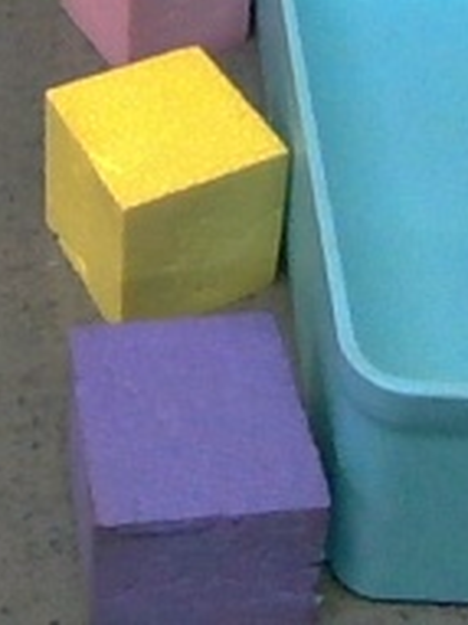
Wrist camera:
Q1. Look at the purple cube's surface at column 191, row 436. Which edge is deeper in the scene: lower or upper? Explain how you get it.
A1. Normal (right, down, forward): x=0.09, y=-0.64, z=-0.76
Result: upper

